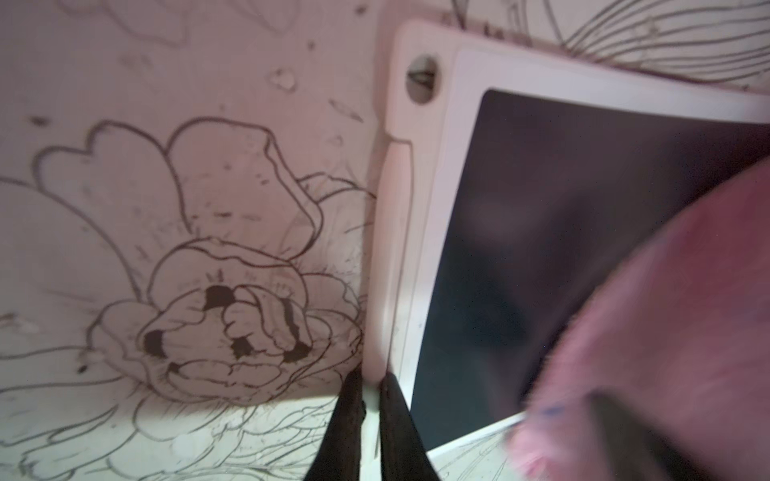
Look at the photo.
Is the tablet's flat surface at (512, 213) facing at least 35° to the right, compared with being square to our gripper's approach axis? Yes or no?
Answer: no
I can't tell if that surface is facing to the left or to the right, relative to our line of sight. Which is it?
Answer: to the right
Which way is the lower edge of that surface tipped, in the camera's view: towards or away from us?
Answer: away from us
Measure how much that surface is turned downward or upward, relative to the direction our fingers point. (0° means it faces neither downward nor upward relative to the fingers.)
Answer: 2° downward
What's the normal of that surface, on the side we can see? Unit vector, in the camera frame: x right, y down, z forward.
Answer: x=0.34, y=0.47, z=-0.82
